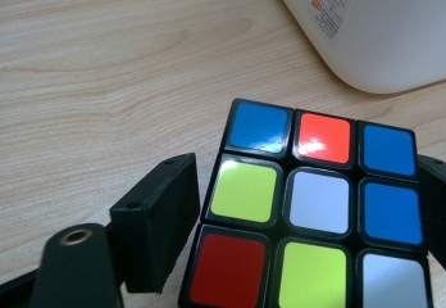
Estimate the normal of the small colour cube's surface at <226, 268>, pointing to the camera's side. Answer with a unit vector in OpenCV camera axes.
[-0.09, -0.44, -0.89]
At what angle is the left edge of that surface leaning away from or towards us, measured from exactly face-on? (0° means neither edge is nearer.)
away by 4 deg
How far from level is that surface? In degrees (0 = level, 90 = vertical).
2 deg
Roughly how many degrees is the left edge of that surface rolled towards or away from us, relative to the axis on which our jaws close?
towards by 4 deg
